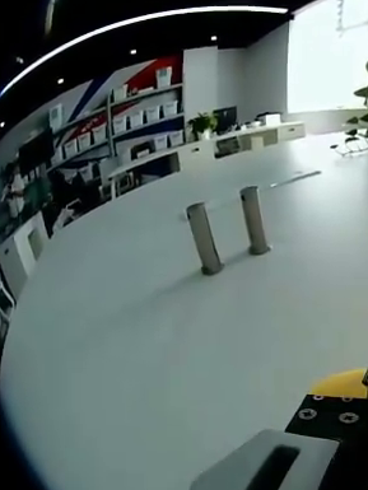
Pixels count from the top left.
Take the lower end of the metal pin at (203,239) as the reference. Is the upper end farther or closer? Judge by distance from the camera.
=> closer
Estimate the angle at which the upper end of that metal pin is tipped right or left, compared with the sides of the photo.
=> 16 deg left
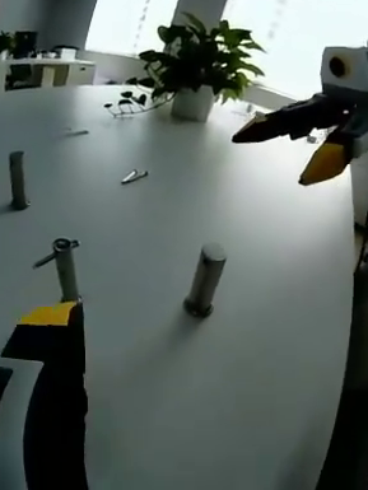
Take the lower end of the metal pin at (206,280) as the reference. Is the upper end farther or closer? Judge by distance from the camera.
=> closer
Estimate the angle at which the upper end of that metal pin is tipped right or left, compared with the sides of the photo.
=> 17 deg right
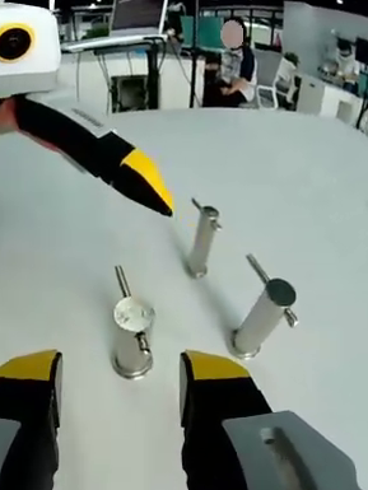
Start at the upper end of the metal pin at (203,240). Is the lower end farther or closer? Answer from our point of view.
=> farther
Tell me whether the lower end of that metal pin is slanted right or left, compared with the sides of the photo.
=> left
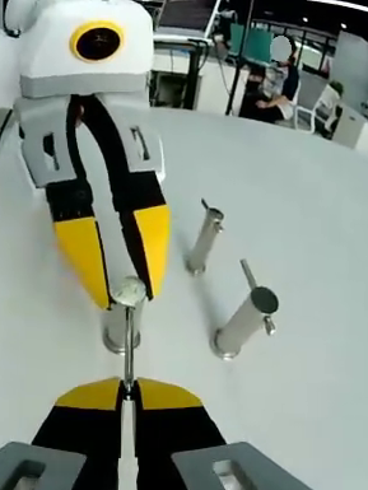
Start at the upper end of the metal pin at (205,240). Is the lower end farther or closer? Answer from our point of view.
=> farther
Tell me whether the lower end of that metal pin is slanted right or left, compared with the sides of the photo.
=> left
